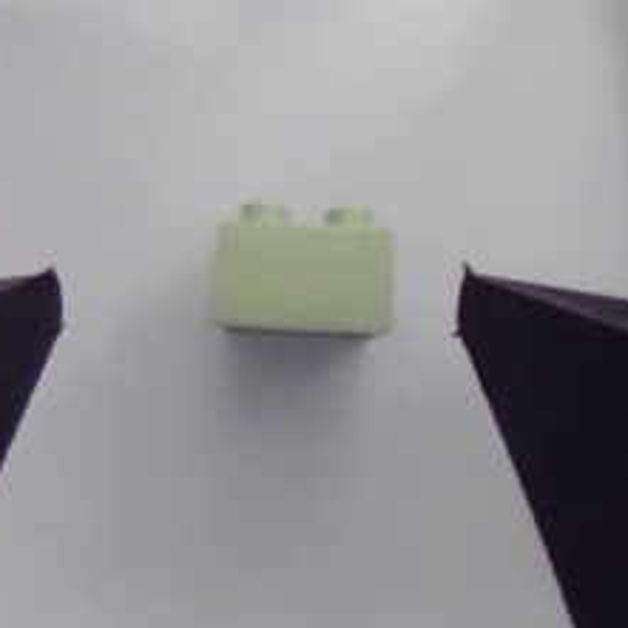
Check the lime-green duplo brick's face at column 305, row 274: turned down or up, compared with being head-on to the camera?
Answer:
up
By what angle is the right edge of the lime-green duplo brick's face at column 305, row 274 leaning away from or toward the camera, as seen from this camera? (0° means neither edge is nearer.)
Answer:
away from the camera by 2 degrees
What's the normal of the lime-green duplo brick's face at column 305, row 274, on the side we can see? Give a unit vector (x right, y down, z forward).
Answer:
[0.05, -0.09, -1.00]
